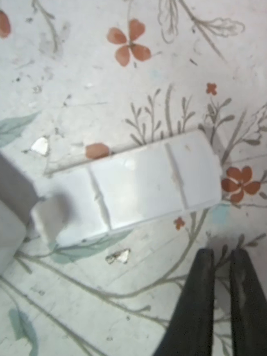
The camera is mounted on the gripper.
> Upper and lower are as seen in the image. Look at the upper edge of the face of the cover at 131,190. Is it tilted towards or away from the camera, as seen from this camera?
towards the camera
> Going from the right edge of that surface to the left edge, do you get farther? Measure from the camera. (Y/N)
Y
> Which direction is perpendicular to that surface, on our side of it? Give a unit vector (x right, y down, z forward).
[-0.29, 0.31, -0.91]
